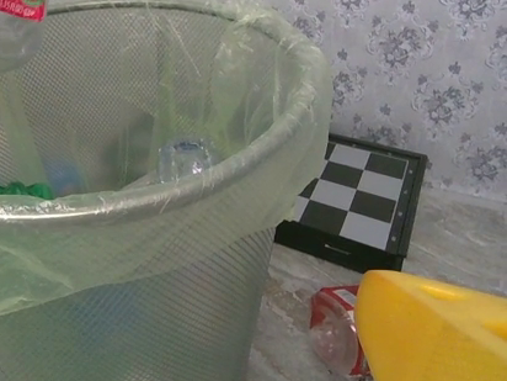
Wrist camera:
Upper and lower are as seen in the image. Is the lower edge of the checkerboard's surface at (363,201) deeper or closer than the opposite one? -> closer
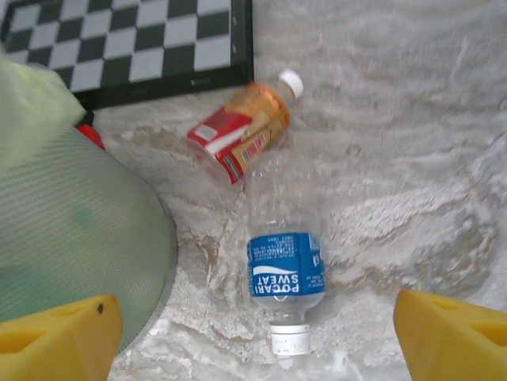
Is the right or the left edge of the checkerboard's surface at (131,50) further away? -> left
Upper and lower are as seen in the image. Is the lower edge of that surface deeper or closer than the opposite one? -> closer
